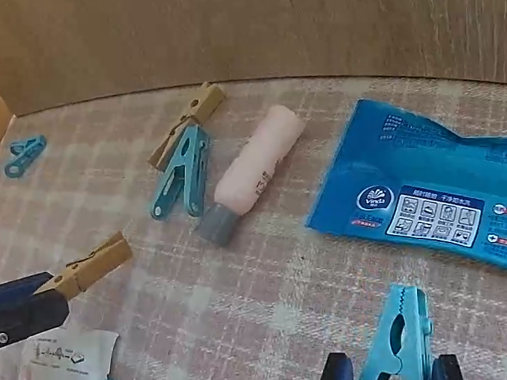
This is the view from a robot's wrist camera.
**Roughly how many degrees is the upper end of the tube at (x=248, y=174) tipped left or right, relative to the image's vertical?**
Right by 32°

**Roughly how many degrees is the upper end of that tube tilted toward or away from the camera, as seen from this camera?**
Away by 6°

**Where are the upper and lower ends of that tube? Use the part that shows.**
(x=291, y=110) and (x=208, y=240)

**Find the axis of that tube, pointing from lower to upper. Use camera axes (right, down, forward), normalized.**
(0.53, -0.84, 0.07)

